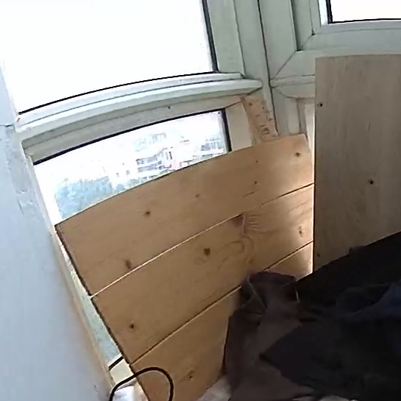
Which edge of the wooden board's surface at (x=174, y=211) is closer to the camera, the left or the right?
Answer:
Left
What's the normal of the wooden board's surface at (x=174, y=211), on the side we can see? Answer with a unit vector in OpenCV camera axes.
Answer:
[0.63, -0.23, -0.75]
